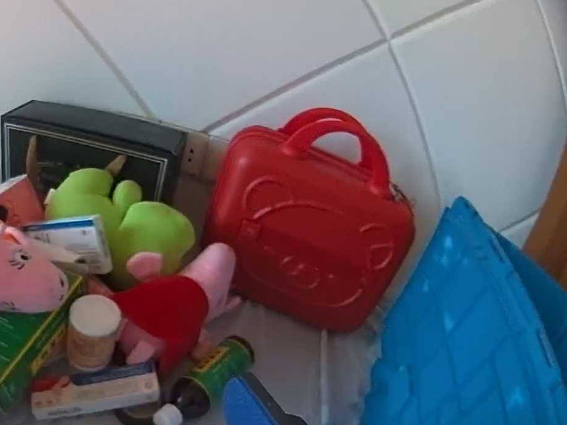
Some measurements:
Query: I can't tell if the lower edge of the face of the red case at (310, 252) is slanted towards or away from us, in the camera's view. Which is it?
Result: Away.
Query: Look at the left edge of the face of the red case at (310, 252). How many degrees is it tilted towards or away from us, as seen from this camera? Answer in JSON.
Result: {"direction": "towards", "degrees": 4}
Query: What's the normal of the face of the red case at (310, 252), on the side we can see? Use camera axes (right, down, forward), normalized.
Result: x=0.01, y=0.42, z=-0.91
